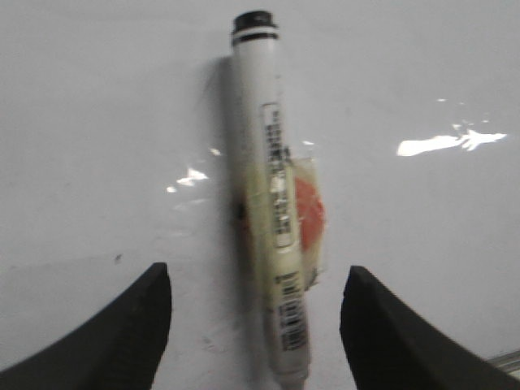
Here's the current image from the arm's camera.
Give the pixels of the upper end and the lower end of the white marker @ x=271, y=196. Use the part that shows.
x=248, y=12 and x=296, y=389
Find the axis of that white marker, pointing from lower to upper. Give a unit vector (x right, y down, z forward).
x=-0.13, y=-0.99, z=-0.04
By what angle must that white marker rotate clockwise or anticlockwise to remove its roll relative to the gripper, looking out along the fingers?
turn it clockwise by 10 deg
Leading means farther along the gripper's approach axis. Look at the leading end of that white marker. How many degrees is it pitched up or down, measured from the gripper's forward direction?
up by 69 deg
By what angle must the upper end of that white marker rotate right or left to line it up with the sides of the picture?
turn it right by 7 deg
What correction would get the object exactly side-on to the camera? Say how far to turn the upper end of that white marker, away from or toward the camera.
turn it away from the camera by 3 deg
